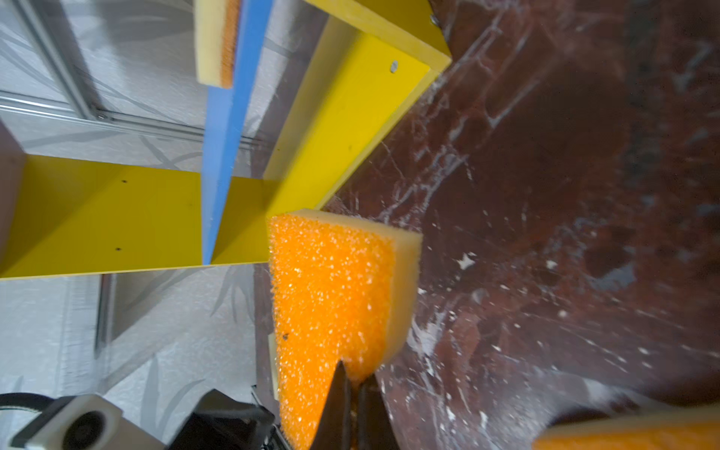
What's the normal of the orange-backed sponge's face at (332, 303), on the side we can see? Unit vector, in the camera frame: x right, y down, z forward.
[-0.66, 0.10, -0.75]
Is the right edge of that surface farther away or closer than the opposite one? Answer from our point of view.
Closer
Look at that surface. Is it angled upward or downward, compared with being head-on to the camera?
Downward
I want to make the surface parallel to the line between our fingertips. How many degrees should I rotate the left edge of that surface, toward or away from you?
Turn it 44 deg toward me
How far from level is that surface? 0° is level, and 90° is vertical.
15 deg
